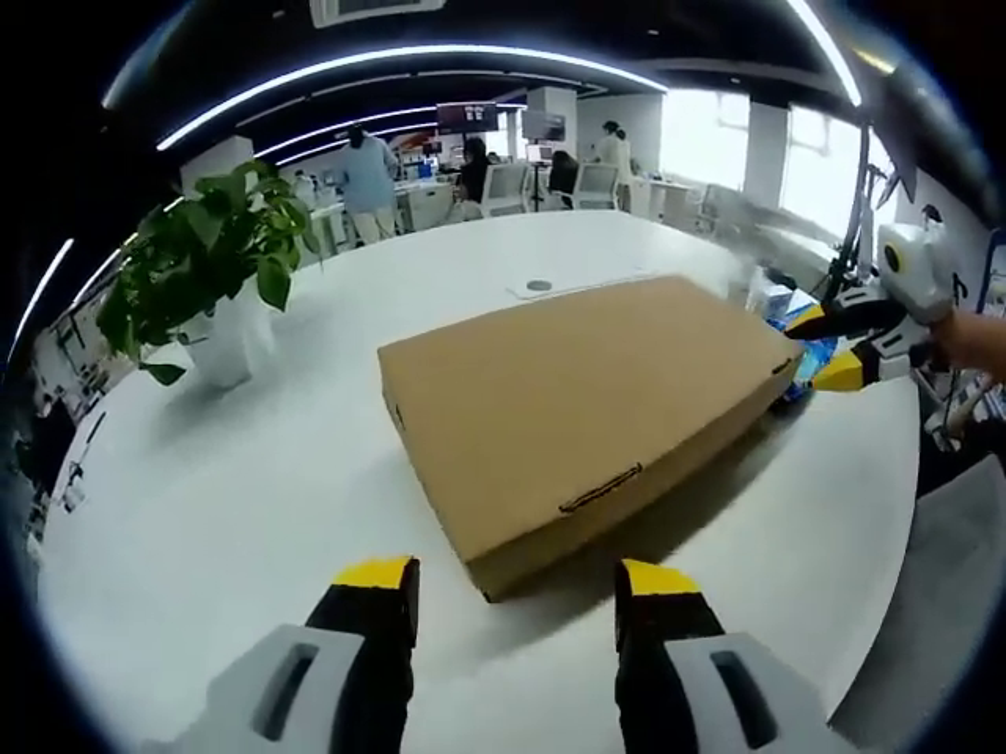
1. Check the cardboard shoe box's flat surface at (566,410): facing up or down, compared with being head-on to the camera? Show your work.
Normal (right, down, forward): (-0.05, -0.77, -0.64)
Result: up
